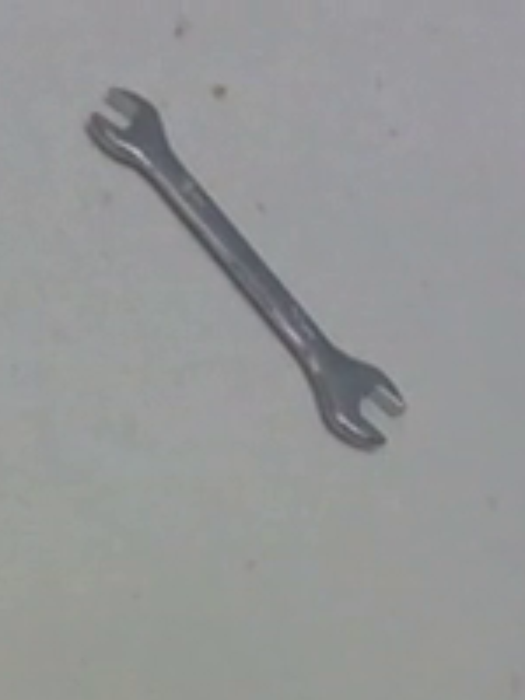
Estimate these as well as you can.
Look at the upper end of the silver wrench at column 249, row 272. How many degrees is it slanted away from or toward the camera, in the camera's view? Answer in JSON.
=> {"direction": "away", "degrees": 9}
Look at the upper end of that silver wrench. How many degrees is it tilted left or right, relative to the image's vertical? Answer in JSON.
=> {"direction": "left", "degrees": 40}
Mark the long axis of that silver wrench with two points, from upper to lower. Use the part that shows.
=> column 104, row 98 and column 387, row 439
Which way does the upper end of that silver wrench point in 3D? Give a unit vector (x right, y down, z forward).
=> [-0.65, -0.75, 0.11]
